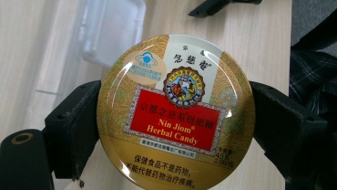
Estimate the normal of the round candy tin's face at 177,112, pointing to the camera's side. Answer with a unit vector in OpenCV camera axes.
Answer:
x=0.07, y=0.05, z=-1.00
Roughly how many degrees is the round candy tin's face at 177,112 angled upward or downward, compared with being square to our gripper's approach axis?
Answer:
upward by 19 degrees
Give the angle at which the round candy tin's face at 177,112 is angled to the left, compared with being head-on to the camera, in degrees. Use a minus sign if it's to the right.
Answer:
-7
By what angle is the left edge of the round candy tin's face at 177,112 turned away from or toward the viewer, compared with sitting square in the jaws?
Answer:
0 degrees
